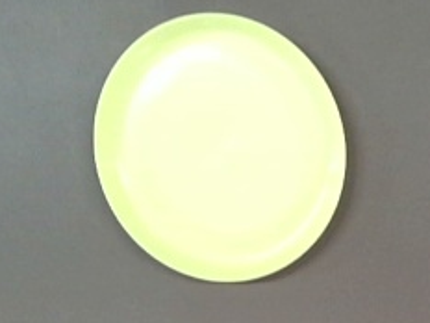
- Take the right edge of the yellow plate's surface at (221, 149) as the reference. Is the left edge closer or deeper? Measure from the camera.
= Deeper.
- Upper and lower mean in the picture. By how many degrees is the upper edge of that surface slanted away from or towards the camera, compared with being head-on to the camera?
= 0 deg.
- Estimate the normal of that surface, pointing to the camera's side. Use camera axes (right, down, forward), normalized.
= [-0.21, 0.01, -0.98]
